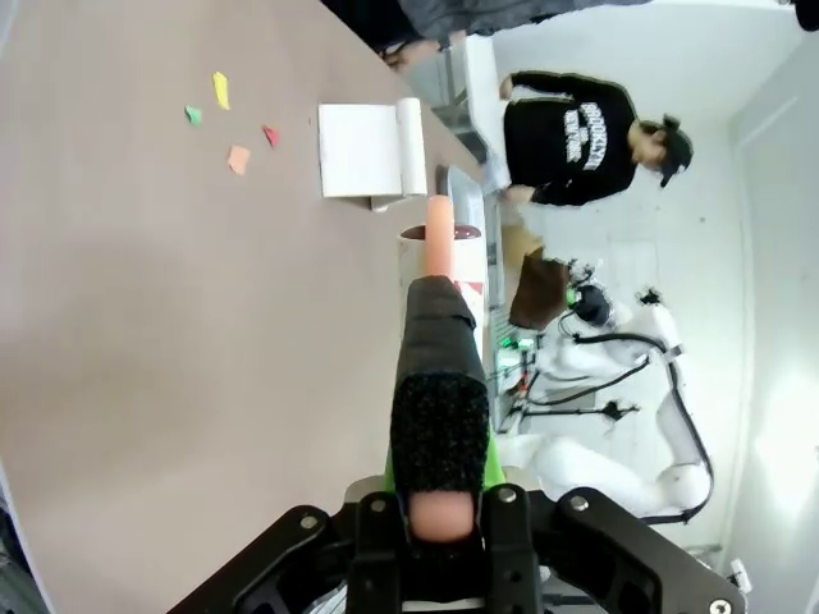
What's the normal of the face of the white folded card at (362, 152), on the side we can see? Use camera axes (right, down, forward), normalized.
(0.24, 0.05, -0.97)
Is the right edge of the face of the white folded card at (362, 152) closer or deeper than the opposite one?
Deeper
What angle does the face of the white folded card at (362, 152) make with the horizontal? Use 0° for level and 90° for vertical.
56°
